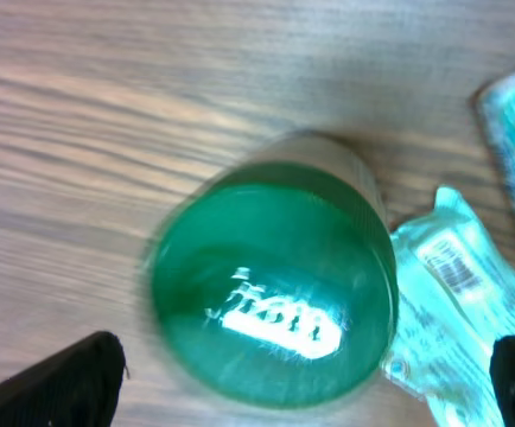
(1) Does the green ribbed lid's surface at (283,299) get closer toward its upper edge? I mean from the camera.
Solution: Yes
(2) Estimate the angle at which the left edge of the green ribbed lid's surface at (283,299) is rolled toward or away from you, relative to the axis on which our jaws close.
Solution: 6 degrees away from me
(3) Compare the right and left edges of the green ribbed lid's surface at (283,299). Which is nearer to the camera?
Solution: The right edge
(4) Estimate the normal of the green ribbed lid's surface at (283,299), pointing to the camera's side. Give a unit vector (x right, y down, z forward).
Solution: x=-0.24, y=0.32, z=-0.92
